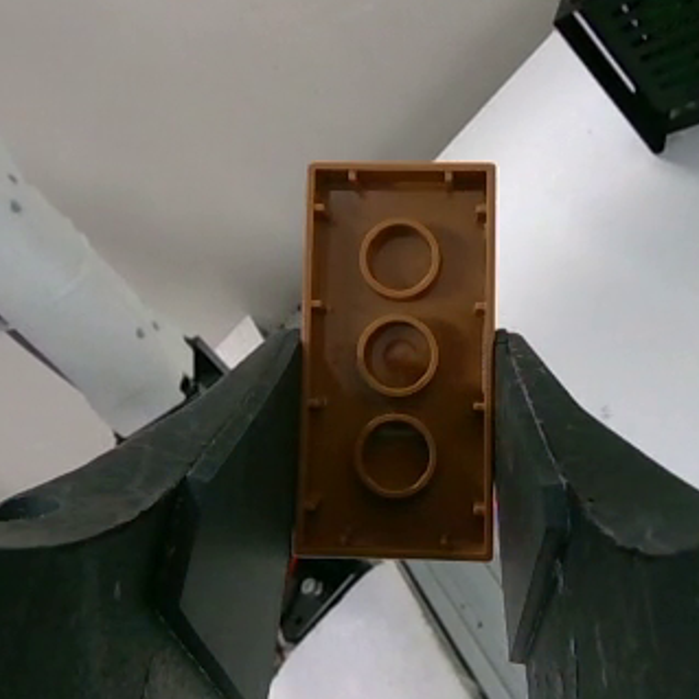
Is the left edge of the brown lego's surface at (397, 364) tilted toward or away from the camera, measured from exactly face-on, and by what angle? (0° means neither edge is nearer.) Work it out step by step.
Normal (right, down, forward): (-0.10, -0.13, -0.99)
Result: away from the camera by 3°
